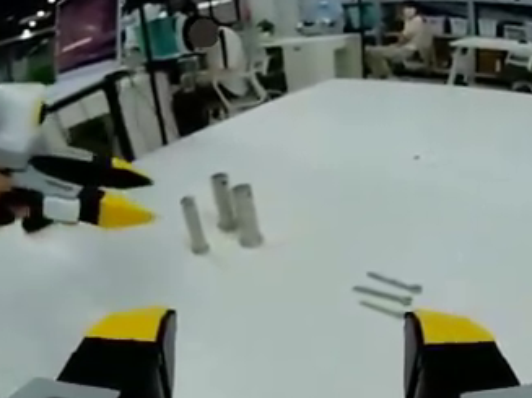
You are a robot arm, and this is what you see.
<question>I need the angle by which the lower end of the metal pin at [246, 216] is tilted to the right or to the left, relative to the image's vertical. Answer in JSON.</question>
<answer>{"direction": "right", "degrees": 11}</answer>
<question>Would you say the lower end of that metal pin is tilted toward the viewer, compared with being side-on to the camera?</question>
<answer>No.</answer>
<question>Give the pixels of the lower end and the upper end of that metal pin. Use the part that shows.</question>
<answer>[252, 247] and [240, 184]</answer>
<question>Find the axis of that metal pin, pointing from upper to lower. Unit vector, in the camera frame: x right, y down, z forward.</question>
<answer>x=0.14, y=0.88, z=0.46</answer>
